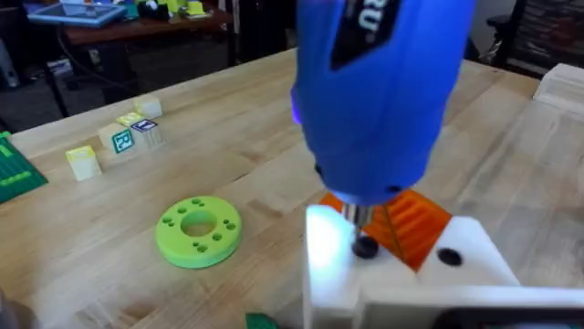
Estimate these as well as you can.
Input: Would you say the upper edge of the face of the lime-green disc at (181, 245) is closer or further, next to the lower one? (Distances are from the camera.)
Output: further
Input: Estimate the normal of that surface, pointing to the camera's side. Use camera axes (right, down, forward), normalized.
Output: (0.04, -0.78, -0.63)
